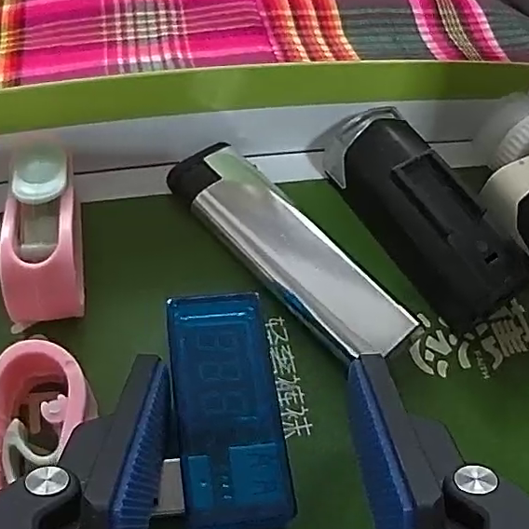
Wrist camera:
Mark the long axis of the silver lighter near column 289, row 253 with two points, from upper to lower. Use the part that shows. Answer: column 190, row 149 and column 388, row 356
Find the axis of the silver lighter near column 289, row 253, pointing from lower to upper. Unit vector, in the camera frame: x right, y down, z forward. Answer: (-0.64, -0.69, 0.34)
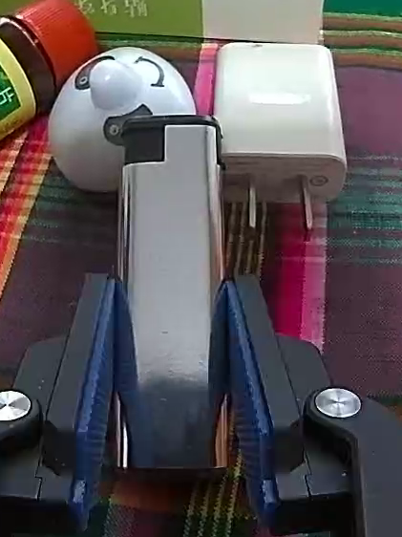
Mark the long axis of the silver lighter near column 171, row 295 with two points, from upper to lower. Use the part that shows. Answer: column 169, row 116 and column 172, row 473
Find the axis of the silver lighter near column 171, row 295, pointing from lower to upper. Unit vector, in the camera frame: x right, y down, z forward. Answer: (-0.03, -0.97, 0.25)
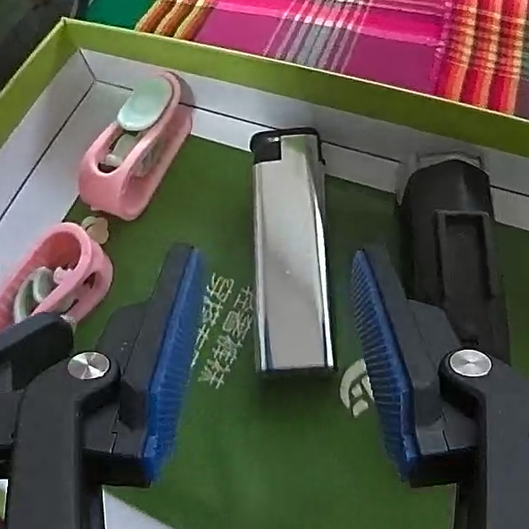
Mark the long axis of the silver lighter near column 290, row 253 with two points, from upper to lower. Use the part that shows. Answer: column 283, row 128 and column 297, row 376
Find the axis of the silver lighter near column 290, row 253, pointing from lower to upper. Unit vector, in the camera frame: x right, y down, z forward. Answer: (-0.03, -0.93, 0.36)
